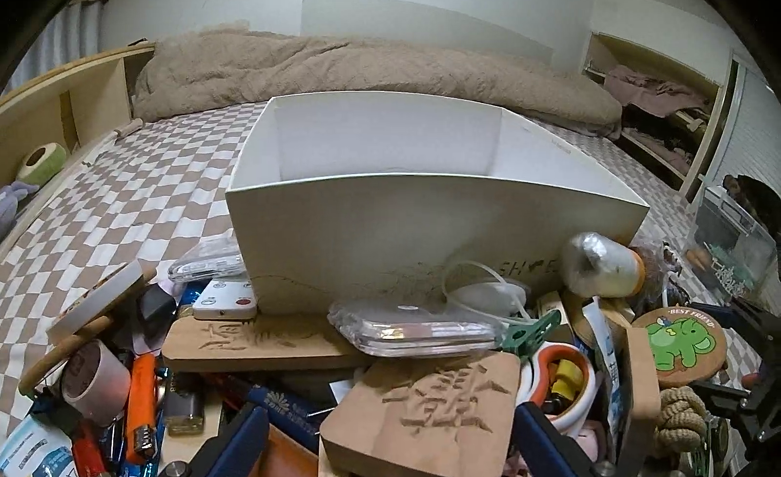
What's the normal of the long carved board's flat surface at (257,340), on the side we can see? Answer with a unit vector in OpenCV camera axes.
[0.17, -0.95, -0.26]
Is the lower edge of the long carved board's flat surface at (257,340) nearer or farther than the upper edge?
nearer
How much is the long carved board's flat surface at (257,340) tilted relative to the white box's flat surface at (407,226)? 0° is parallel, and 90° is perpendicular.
74 degrees
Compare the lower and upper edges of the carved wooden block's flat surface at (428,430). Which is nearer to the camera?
lower
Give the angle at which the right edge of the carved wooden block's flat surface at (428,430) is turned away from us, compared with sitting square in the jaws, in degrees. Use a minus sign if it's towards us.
-5
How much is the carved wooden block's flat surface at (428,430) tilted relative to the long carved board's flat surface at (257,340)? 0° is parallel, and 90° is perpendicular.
14 degrees
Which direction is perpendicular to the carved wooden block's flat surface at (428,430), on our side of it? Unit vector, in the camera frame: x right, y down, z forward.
[-0.08, -0.97, -0.24]
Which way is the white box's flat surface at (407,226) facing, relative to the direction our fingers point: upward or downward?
down
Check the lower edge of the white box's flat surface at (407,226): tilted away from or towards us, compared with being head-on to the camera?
away
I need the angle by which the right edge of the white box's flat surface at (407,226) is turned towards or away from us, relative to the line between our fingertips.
14 degrees away
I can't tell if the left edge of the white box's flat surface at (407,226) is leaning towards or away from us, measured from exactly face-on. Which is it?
towards
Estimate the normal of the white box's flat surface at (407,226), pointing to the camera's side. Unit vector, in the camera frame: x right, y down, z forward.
[0.25, 0.55, -0.80]
